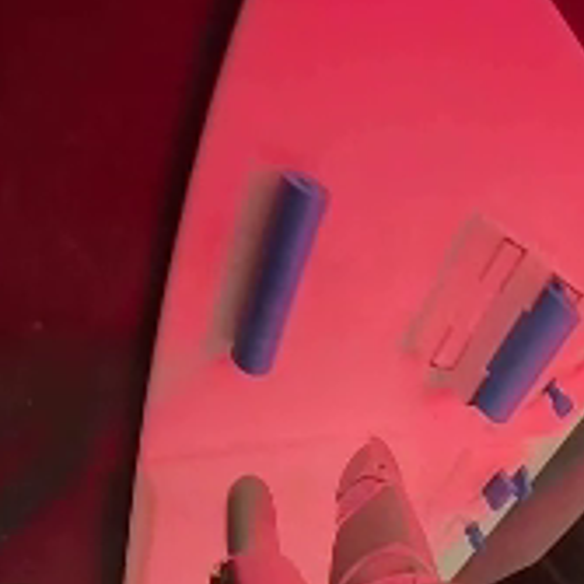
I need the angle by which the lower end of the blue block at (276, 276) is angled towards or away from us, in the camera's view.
22° away from us
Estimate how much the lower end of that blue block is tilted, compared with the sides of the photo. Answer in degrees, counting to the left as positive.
17
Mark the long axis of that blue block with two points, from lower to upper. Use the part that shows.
(248, 373) and (307, 179)
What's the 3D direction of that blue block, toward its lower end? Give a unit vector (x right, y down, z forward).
[-0.34, 0.86, 0.38]
